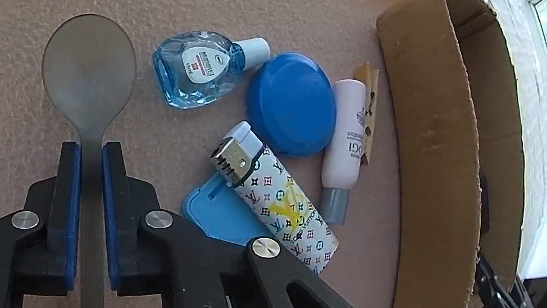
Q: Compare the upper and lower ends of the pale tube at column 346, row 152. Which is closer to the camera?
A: lower
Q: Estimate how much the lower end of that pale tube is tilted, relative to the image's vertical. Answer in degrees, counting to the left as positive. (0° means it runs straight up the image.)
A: 13
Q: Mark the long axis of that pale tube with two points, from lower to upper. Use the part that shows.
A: column 325, row 224 and column 359, row 79
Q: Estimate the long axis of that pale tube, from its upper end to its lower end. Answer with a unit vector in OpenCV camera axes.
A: x=-0.27, y=0.95, z=-0.15
